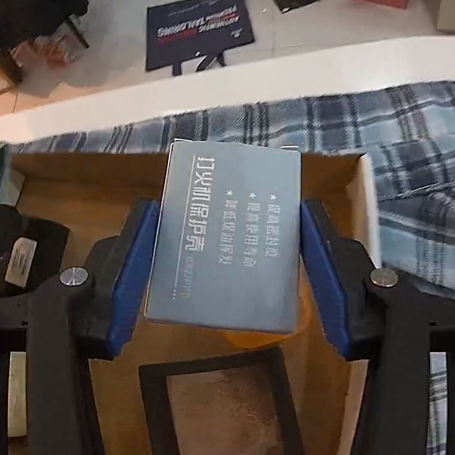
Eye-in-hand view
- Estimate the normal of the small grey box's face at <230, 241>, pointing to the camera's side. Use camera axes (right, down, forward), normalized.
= (0.02, -0.22, -0.98)
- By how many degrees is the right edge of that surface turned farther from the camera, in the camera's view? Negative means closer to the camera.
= 2
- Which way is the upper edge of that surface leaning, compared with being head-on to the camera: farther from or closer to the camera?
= farther
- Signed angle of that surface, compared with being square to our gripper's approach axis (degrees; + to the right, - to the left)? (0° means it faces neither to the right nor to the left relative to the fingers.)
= 1
